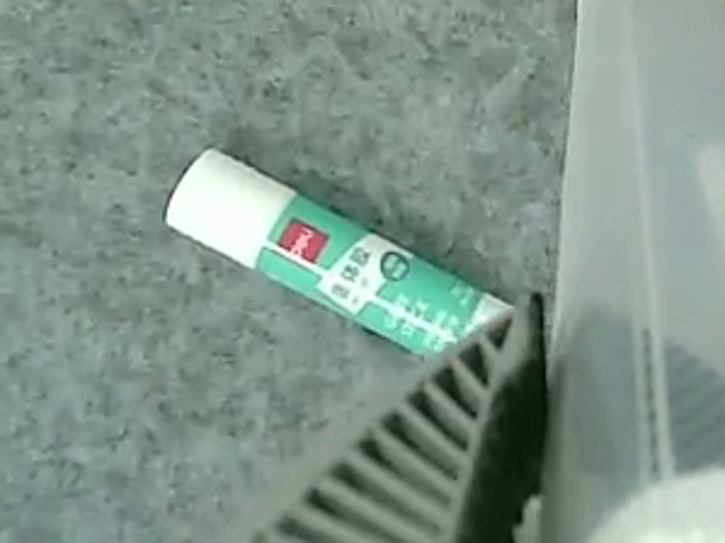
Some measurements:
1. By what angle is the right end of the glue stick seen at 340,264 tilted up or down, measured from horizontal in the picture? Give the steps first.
Ends: right 488,342; left 180,179
Result: Down by 28 deg
